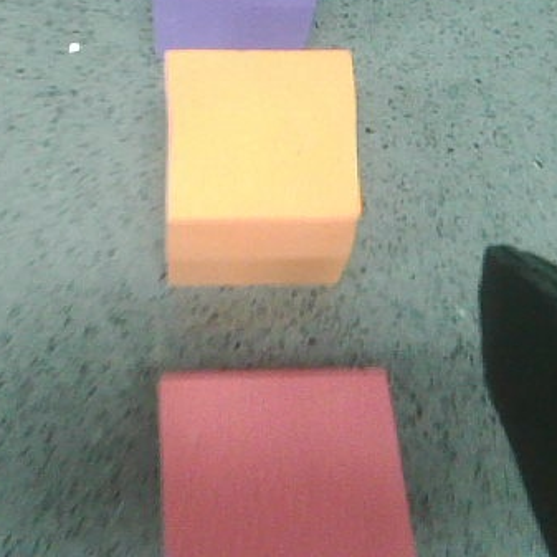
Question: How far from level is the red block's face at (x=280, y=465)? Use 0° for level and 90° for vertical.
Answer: 0°

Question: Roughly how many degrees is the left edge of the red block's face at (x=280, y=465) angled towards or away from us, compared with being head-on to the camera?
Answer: towards by 6°

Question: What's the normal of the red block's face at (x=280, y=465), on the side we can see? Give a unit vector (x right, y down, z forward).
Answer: x=0.10, y=-0.31, z=-0.95

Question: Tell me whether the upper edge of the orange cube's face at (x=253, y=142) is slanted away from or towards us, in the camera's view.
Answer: away

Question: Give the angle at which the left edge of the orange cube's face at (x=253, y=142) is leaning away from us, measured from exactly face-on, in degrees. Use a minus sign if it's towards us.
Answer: -4

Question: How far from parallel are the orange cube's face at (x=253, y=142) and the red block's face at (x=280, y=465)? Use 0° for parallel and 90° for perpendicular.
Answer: 0°

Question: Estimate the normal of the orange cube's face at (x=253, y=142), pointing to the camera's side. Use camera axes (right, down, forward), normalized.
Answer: x=0.09, y=-0.31, z=-0.95

